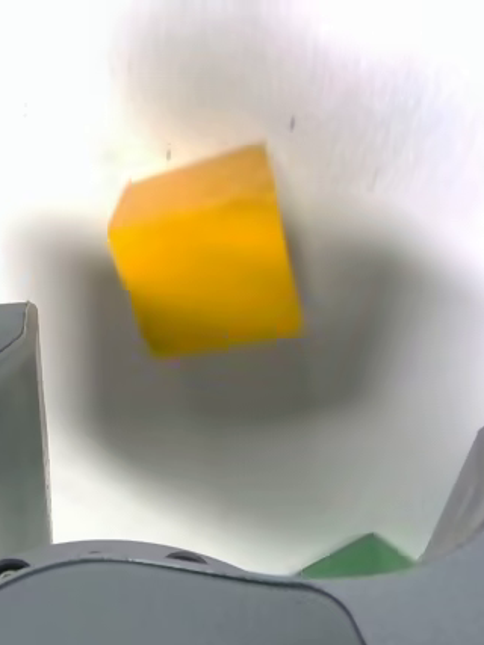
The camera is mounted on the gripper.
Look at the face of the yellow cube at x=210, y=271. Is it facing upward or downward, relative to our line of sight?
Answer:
down
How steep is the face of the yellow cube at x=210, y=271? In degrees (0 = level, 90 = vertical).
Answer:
0°
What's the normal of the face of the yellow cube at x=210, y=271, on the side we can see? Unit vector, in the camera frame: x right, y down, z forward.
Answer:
x=0.03, y=0.47, z=-0.88
